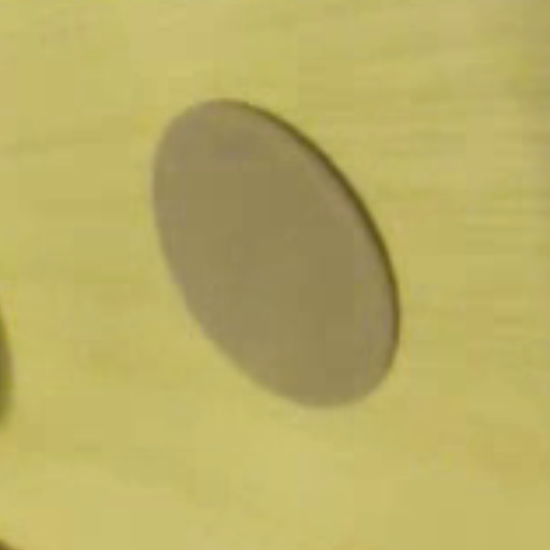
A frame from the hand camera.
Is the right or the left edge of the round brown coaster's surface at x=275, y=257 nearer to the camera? Right.
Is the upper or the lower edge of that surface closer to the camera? Upper.
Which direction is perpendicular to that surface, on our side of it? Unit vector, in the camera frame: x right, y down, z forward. (-0.73, 0.38, -0.58)
